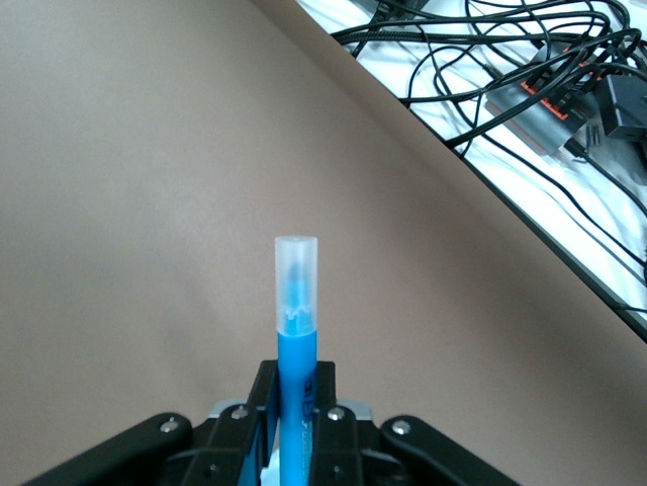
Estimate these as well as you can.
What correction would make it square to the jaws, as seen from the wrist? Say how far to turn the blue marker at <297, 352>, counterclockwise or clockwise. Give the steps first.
Ends: upper <297, 236>; lower <296, 485>
Axis, lower to upper (right, down, forward): (0.01, -1.00, -0.05)
Fingers: (0.00, -0.11, 0.99)
Result: turn it 1 degree counterclockwise
